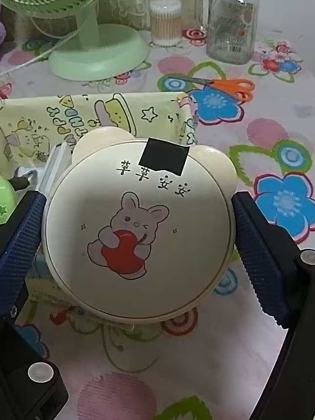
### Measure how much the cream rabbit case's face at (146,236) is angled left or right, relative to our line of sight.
left by 3 degrees

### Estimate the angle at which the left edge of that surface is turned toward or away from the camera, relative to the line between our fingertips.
away by 4 degrees

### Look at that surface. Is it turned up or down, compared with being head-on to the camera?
up

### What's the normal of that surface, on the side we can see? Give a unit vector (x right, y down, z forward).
(-0.01, -0.26, -0.97)

